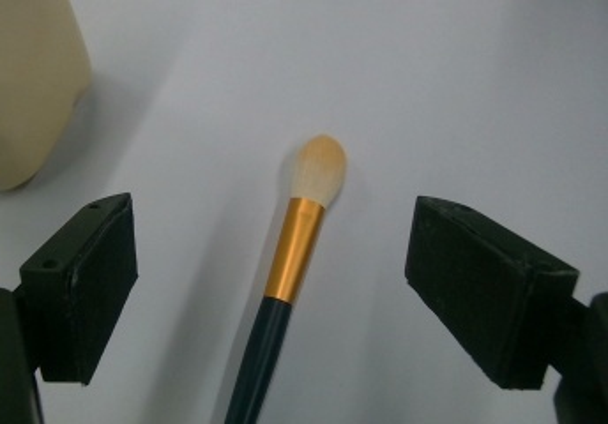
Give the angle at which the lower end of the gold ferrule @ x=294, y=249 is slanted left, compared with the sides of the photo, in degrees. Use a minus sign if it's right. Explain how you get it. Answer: Ends: lower x=278, y=300; upper x=309, y=200
Result: 17
